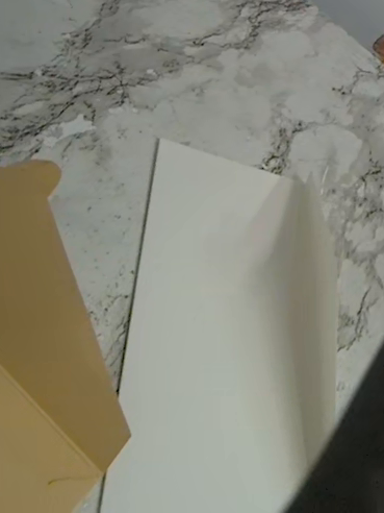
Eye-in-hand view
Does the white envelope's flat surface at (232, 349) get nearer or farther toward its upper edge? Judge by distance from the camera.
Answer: farther
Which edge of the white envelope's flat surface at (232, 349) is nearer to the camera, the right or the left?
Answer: left
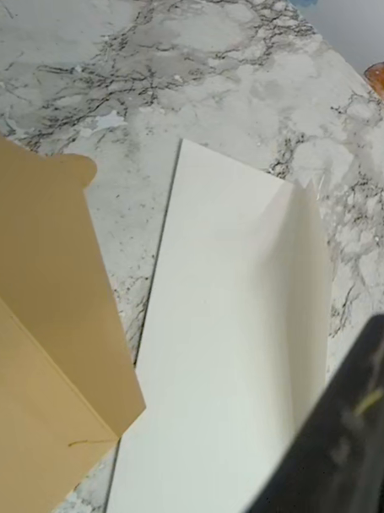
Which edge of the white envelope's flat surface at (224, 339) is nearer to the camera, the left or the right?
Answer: left
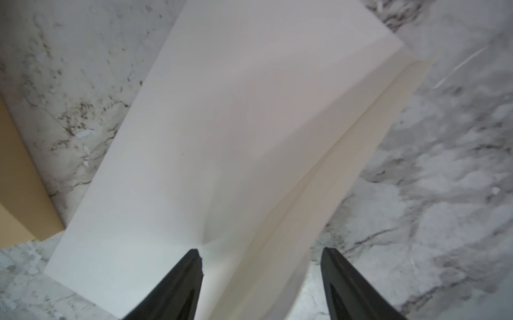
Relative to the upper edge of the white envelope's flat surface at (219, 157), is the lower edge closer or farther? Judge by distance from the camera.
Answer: farther
